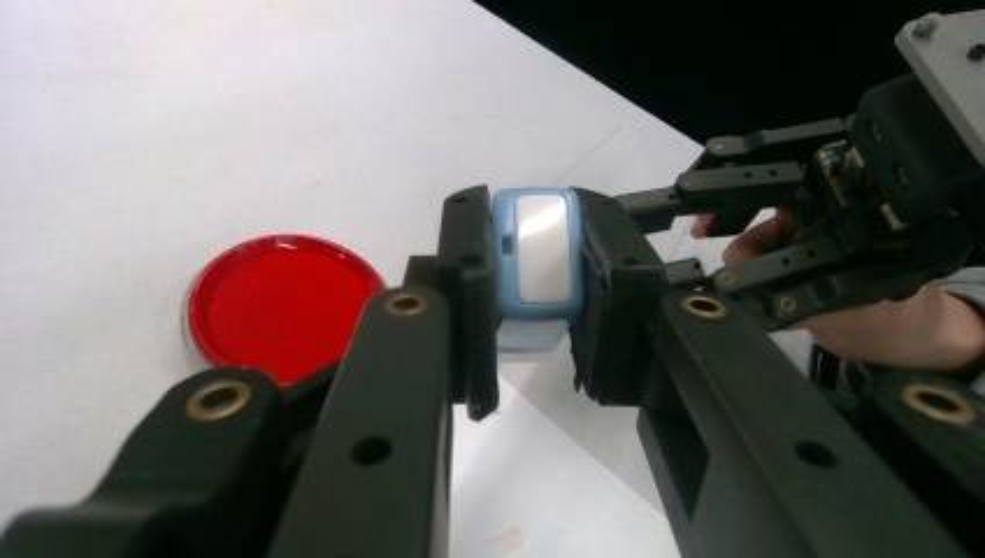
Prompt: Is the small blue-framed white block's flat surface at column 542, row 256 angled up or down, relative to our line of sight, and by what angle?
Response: Up by 18 degrees.

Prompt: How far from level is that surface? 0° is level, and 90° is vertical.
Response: 33 degrees.

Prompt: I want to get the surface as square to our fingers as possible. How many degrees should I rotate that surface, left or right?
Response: Turn it right by 1 degree.

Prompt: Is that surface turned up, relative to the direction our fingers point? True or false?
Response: True.

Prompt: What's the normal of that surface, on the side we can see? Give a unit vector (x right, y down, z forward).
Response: (-0.02, -0.27, -0.96)

